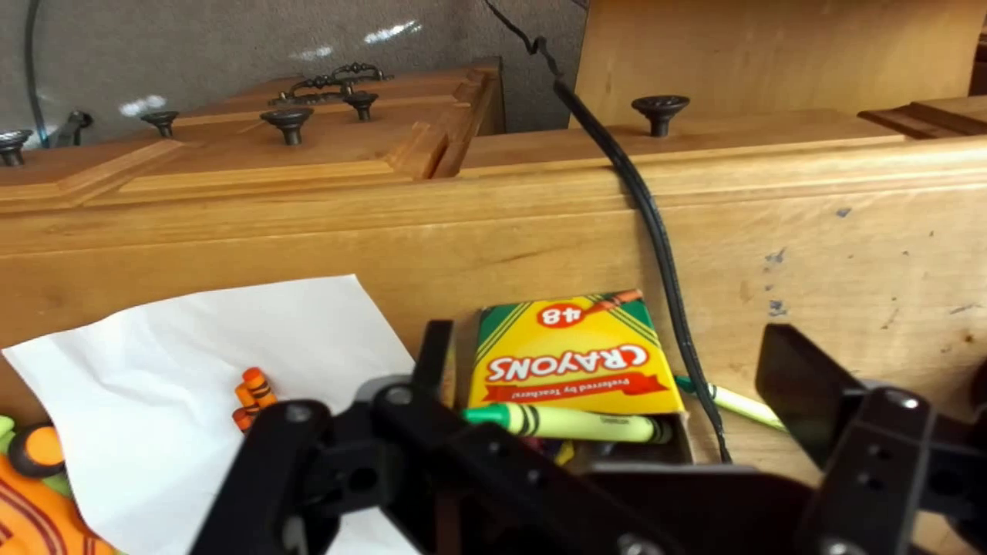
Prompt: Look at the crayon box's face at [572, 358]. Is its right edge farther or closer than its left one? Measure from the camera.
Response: closer

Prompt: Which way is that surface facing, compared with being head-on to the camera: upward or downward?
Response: upward

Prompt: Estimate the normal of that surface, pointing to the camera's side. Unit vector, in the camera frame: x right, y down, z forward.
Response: [-0.16, -0.88, -0.44]

